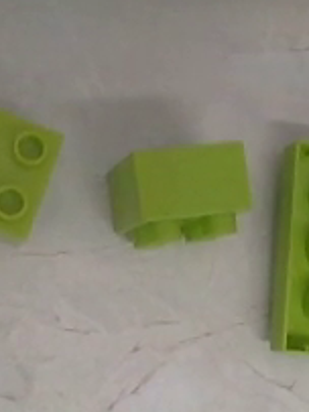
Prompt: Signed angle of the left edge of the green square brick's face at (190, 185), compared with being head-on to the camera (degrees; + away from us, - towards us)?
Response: -19

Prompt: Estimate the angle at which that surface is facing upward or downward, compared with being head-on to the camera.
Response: Upward by 13 deg.

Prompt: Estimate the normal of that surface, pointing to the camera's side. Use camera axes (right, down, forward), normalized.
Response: x=0.27, y=-0.19, z=-0.94

